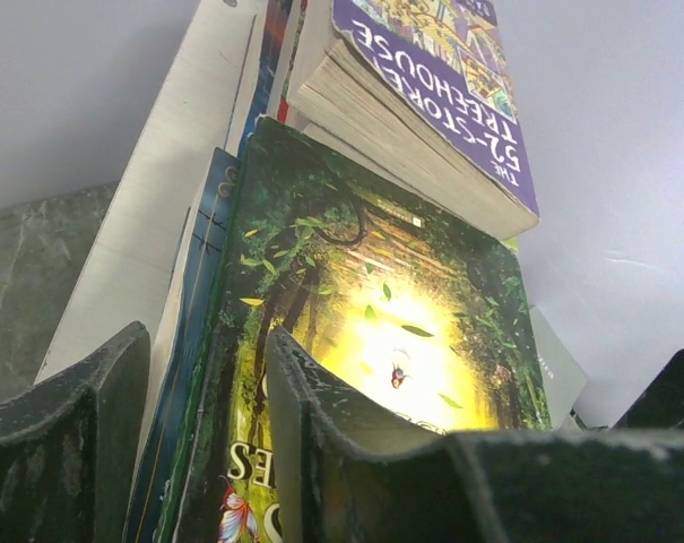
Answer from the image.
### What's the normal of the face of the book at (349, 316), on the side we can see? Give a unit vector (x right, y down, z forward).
(0.63, -0.44, -0.65)

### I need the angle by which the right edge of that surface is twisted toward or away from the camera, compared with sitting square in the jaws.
27° away

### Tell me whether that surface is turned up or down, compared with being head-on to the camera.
up

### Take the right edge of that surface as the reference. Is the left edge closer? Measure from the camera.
yes

